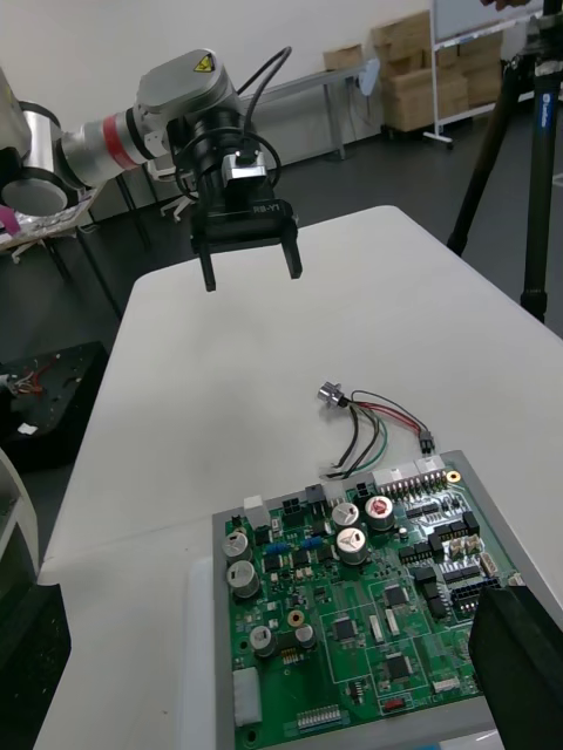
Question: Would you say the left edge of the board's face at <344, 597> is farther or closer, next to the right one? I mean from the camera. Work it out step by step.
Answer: Normal (right, down, forward): x=-0.23, y=-0.77, z=-0.60
Result: Farther.

